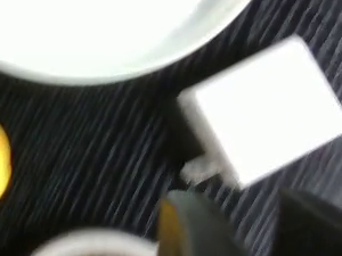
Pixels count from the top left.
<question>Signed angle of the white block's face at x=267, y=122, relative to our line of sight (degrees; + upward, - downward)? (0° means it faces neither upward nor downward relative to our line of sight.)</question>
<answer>5</answer>
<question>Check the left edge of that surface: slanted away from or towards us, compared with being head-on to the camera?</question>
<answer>Towards</answer>
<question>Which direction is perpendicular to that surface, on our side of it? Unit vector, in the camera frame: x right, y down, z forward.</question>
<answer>[0.23, -0.07, -0.97]</answer>
